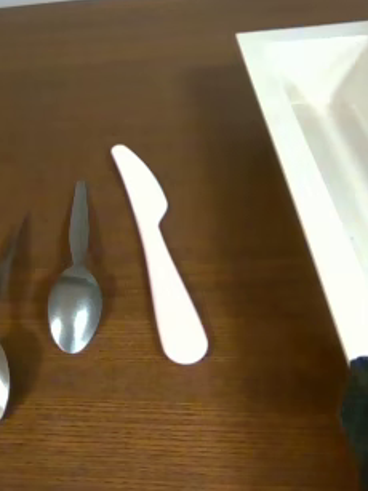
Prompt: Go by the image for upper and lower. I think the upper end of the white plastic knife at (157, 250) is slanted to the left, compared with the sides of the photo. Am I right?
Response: Yes.

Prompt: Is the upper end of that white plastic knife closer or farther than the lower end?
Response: Farther.

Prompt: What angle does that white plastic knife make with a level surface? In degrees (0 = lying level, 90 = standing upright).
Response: 1 deg.

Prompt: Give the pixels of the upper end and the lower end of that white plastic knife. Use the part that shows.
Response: (129, 142) and (187, 364)

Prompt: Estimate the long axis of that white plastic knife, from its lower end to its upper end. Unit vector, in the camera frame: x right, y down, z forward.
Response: x=-0.22, y=-0.73, z=0.64

